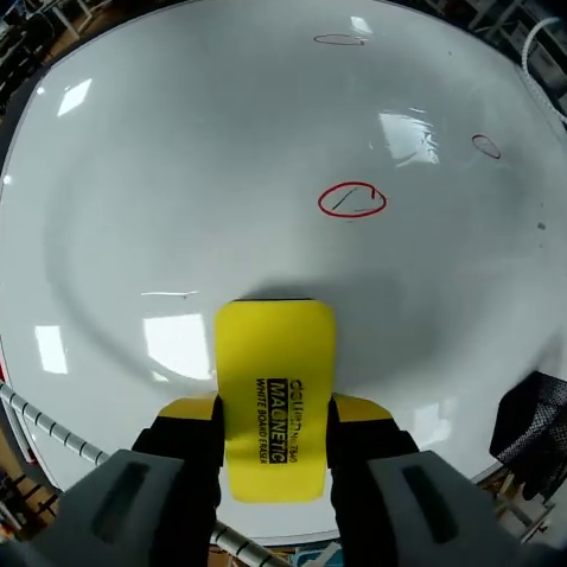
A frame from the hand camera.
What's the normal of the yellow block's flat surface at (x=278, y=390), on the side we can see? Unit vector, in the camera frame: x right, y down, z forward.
[0.04, -0.05, -1.00]
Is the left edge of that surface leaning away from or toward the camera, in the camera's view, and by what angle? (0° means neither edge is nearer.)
toward by 1 degree
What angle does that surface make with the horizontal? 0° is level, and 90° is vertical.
2 degrees
